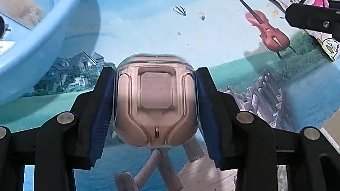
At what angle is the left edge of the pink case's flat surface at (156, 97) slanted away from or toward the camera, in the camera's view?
Toward by 4 deg
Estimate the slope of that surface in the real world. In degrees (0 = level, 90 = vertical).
12 deg
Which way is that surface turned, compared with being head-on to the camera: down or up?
Up
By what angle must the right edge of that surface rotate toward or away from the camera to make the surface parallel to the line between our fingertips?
Turn it toward the camera by 3 deg
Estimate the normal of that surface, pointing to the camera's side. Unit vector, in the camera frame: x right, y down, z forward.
(0.12, -0.24, -0.96)
